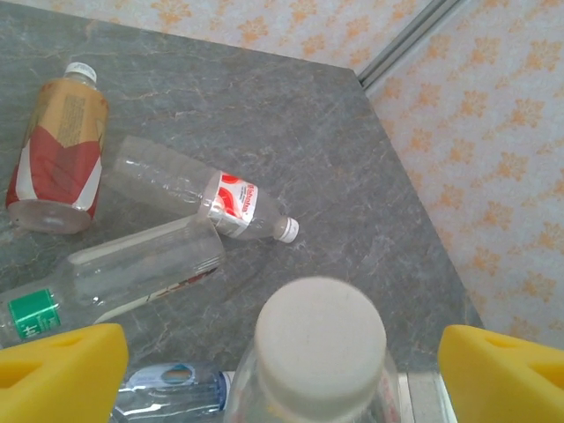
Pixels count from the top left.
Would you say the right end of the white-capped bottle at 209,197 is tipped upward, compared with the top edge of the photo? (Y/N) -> N
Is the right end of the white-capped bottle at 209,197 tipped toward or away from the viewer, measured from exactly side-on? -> away from the viewer
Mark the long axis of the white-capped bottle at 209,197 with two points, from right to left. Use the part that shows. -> 297,233 and 112,156
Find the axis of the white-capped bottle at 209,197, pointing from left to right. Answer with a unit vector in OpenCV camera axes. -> [0.83, 0.36, 0.42]
